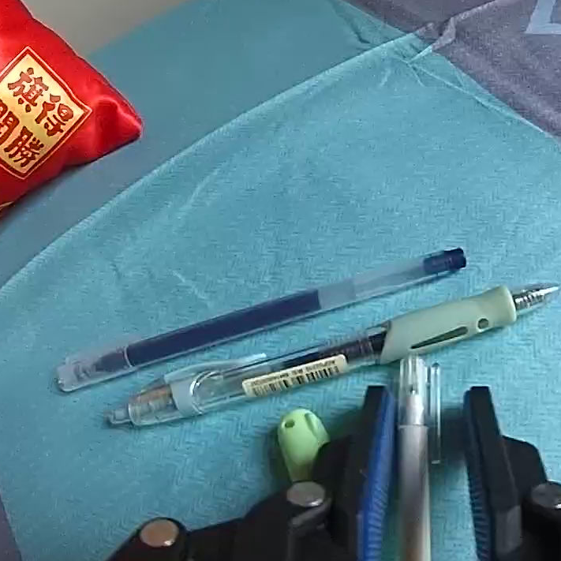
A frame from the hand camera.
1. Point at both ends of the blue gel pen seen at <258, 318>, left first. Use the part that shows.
<56, 381> and <465, 256>
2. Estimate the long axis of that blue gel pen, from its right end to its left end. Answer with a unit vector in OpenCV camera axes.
[-0.95, 0.28, 0.13]
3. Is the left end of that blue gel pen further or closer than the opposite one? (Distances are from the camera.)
further
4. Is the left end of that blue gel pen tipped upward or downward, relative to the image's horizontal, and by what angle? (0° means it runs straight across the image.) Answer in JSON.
{"direction": "down", "degrees": 17}
